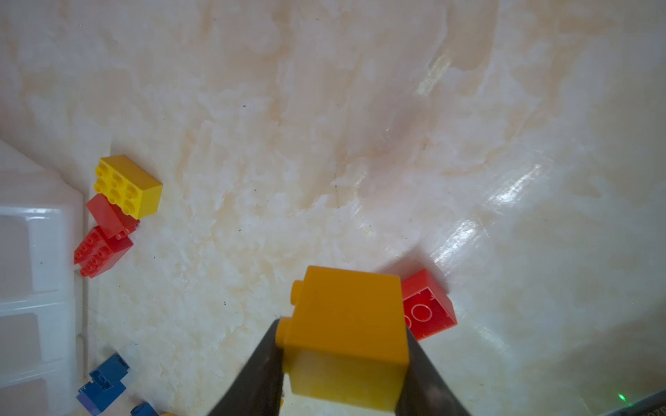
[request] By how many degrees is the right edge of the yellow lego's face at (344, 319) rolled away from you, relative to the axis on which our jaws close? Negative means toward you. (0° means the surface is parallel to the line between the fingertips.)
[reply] 2
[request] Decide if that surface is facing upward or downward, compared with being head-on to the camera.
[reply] upward
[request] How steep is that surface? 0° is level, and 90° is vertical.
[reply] 69 deg
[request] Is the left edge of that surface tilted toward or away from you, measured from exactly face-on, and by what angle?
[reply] toward me by 4 deg
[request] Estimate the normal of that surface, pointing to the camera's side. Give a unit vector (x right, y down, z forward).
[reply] x=0.03, y=-0.75, z=-0.66
